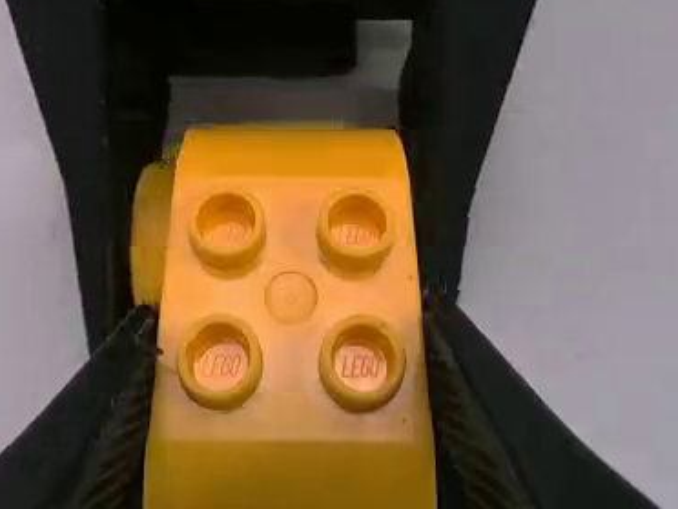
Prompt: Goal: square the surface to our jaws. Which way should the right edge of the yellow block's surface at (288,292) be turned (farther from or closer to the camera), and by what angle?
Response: turn it farther from the camera by 1°

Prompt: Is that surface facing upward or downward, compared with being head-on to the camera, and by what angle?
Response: up by 16°

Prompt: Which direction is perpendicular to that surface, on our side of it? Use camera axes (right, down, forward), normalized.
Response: [0.04, -0.33, -0.94]

